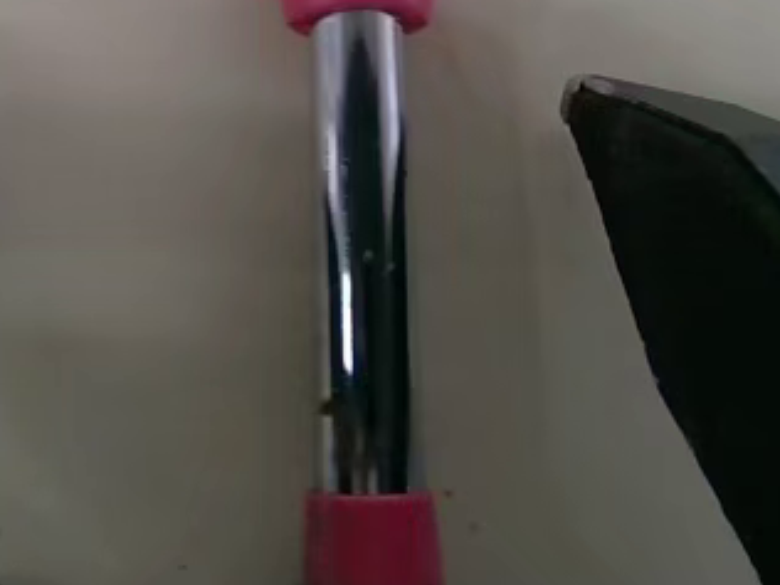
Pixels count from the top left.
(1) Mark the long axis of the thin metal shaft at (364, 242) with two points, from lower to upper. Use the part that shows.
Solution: (370, 495) and (359, 13)
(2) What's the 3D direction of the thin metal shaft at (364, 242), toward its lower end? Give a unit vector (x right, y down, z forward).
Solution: x=0.00, y=1.00, z=-0.05
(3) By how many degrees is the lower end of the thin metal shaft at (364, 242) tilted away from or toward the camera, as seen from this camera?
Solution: 6° toward
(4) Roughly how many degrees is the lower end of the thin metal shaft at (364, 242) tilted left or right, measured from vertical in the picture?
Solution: 1° right
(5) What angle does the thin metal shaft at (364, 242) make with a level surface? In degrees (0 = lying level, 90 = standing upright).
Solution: 0°
